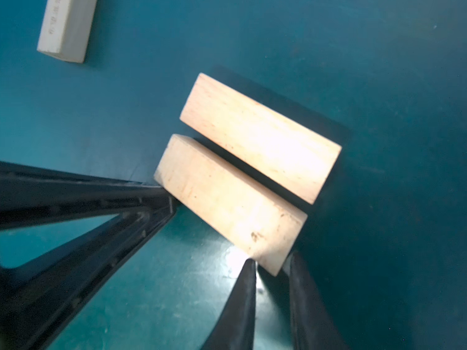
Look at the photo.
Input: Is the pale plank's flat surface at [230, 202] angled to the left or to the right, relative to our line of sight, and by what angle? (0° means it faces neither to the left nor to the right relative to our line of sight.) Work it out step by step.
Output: Normal (right, down, forward): (-0.45, 0.03, -0.89)
Result: 27 degrees left
